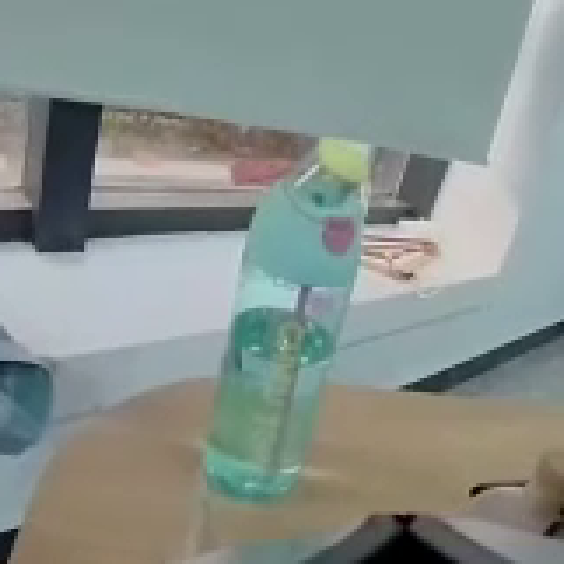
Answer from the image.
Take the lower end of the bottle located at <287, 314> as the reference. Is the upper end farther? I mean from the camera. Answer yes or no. No
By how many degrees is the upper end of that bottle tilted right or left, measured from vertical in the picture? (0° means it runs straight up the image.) 14° right
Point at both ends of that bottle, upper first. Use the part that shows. <334, 136> and <244, 499>
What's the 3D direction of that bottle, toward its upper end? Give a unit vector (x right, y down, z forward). x=0.22, y=-0.90, z=-0.37
